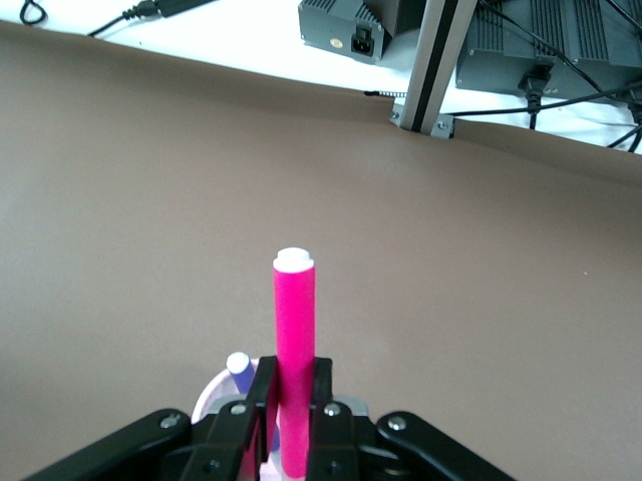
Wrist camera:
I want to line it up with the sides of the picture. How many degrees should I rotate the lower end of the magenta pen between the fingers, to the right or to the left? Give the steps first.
Ends: lower (295, 477); upper (295, 247)
Result: 0°
